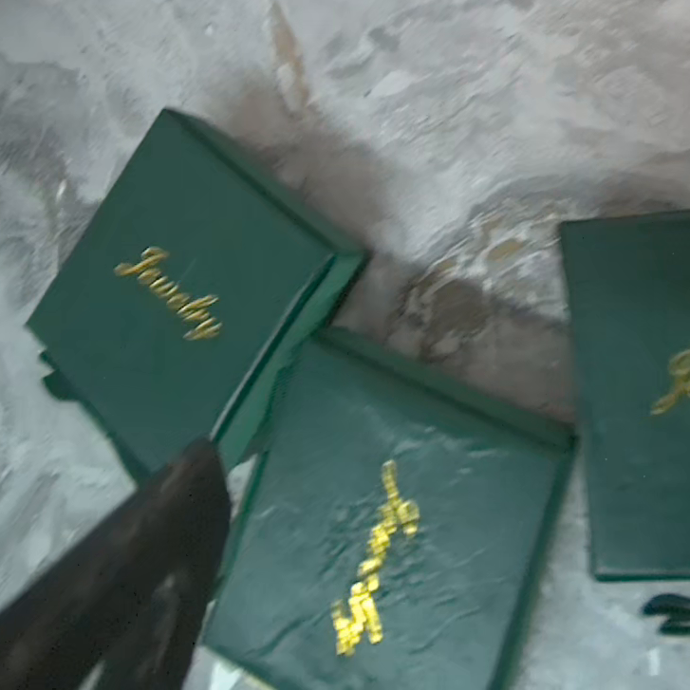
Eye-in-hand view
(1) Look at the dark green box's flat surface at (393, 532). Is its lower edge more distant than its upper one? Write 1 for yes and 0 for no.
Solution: 1
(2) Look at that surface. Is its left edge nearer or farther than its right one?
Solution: Farther
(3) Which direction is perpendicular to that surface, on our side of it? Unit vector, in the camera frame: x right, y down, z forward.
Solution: [-0.47, 0.10, -0.88]
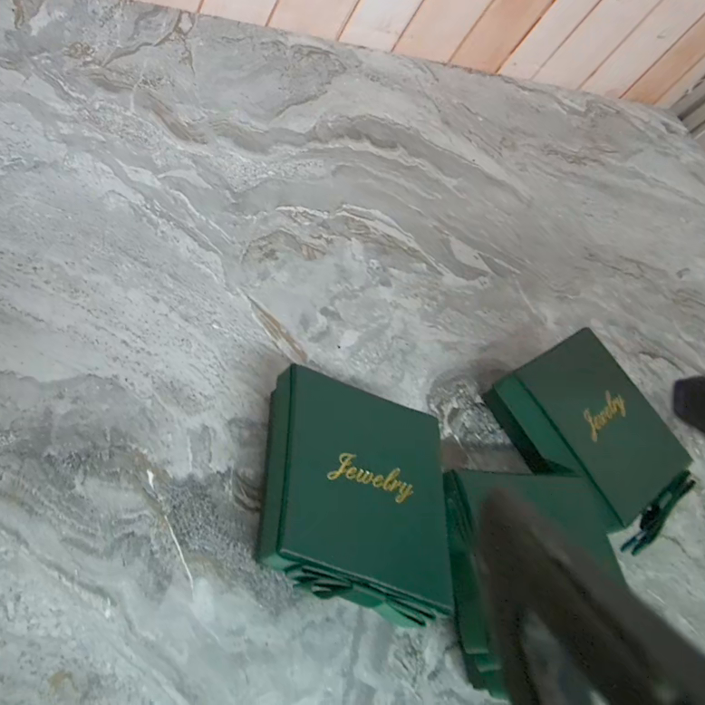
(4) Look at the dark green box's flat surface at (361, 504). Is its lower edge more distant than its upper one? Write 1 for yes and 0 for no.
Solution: 0
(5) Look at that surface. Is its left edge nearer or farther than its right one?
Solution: Nearer
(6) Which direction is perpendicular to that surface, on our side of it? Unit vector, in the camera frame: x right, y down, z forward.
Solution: [0.52, -0.42, -0.75]
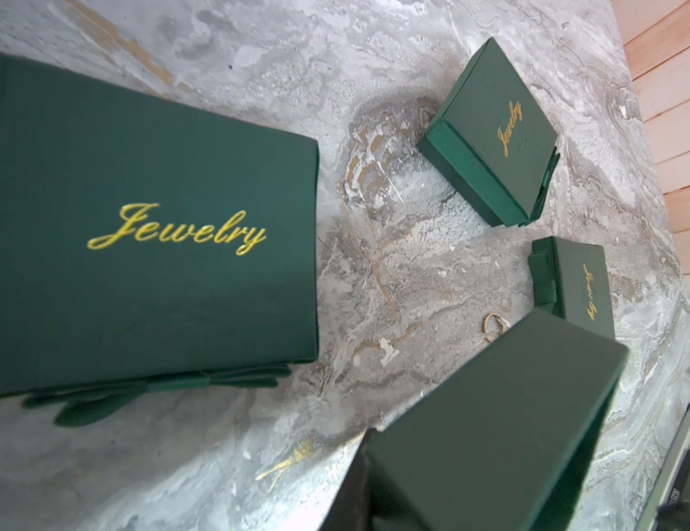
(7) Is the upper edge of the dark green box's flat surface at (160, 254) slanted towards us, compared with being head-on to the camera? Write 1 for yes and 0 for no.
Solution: 0
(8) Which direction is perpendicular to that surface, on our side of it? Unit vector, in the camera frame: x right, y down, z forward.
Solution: [0.35, -0.16, -0.92]
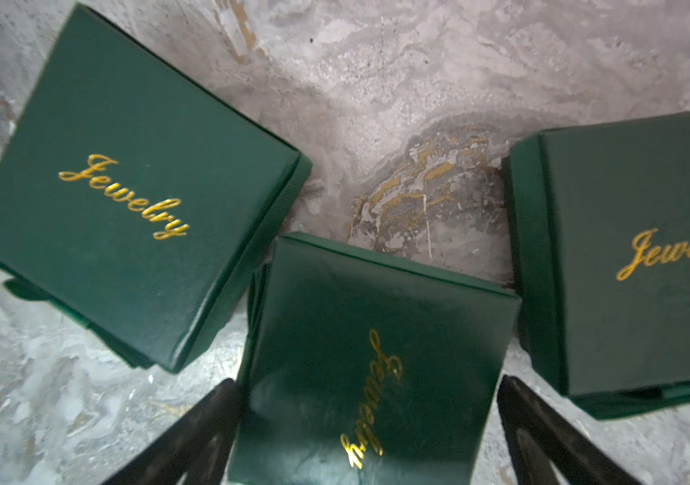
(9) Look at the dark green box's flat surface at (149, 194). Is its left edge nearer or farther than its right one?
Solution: Farther
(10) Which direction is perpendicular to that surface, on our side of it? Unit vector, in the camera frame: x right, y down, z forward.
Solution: [-0.10, 0.07, -0.99]
